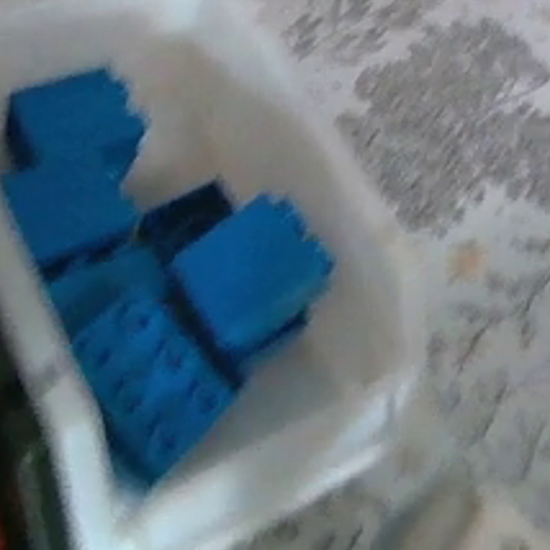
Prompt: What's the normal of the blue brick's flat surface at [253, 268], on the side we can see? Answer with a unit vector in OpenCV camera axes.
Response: (-0.01, -0.20, -0.98)

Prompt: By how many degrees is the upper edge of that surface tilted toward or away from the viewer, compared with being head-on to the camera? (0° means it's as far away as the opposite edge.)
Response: away from the viewer by 12°

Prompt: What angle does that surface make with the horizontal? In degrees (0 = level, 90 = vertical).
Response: 20°

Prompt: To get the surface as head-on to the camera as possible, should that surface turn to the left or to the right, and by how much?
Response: turn it to the right by 2°

